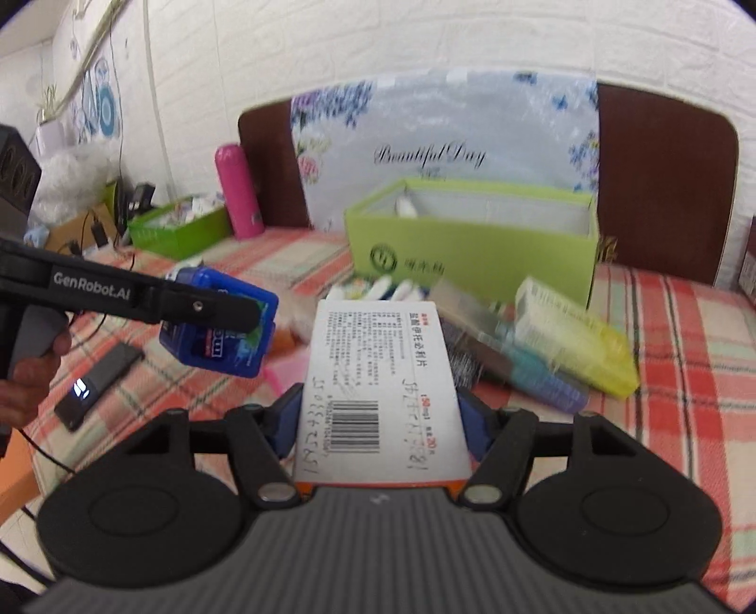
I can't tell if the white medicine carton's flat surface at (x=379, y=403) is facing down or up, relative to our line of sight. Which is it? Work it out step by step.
Normal (right, down, forward): x=0.00, y=-0.76, z=-0.65
Result: up
